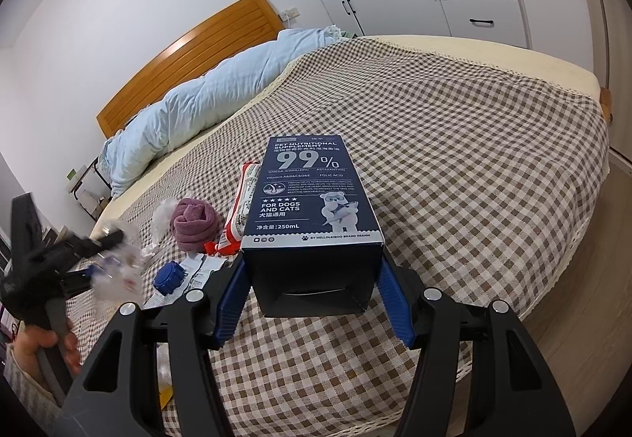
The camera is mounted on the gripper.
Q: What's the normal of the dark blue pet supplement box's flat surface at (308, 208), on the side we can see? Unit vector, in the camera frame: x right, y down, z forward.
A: (-0.02, -0.75, -0.66)
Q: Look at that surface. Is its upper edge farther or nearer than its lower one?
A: Farther
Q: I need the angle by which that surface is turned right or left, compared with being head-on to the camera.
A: 3° left
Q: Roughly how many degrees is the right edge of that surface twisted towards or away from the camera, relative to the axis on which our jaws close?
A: 1° towards
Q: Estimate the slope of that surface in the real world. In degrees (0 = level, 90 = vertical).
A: 26°
